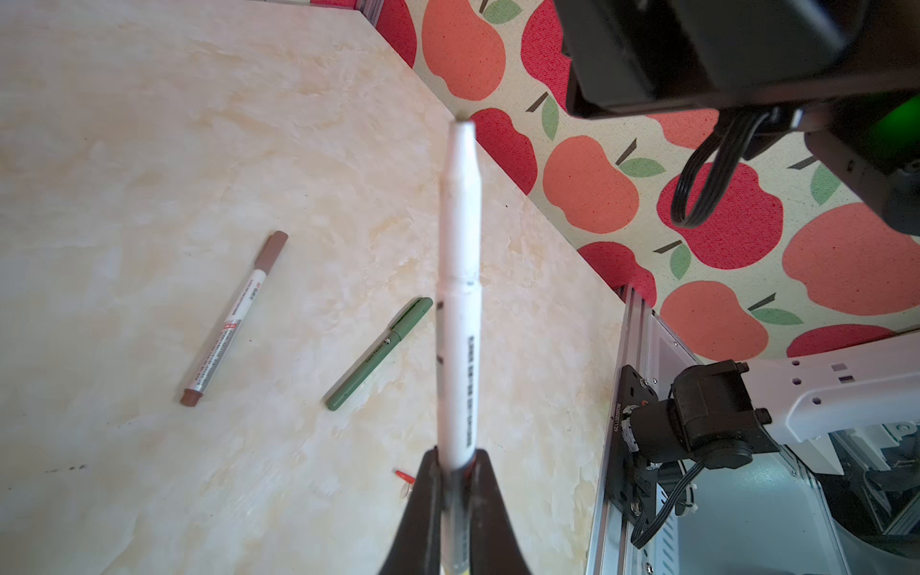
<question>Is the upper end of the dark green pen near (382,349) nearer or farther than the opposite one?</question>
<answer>Farther</answer>
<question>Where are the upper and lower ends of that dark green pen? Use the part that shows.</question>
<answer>(429,297) and (329,409)</answer>
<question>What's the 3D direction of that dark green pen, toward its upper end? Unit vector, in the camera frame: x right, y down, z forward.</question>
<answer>x=0.47, y=-0.54, z=0.70</answer>
